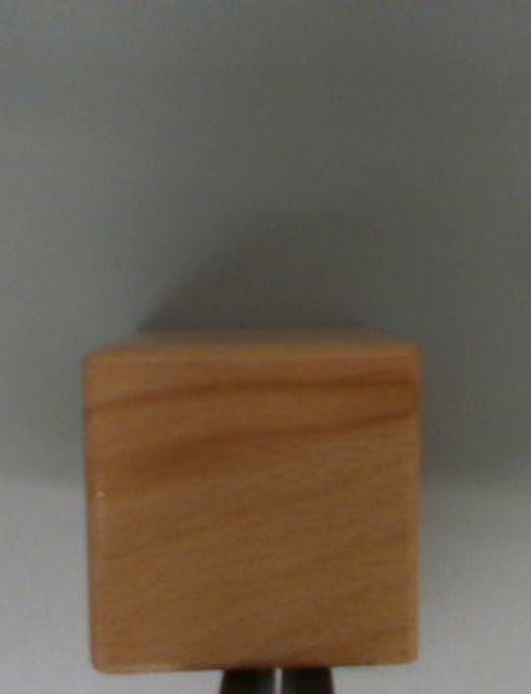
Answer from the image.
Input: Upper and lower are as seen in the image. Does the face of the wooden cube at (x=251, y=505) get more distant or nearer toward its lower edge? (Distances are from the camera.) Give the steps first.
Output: Normal (right, down, forward): x=0.00, y=0.08, z=-1.00
Result: More distant.
